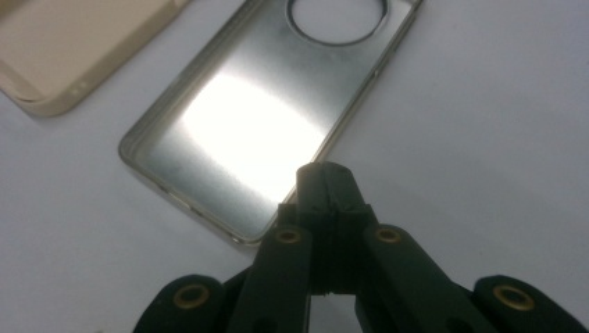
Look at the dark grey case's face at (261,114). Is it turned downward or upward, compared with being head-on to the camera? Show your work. Normal (right, down, forward): x=-0.04, y=-0.34, z=-0.94
Result: Up.
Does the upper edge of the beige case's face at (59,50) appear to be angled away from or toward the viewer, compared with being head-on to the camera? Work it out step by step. Normal (right, down, forward): x=-0.03, y=-0.33, z=-0.94
Result: Away.
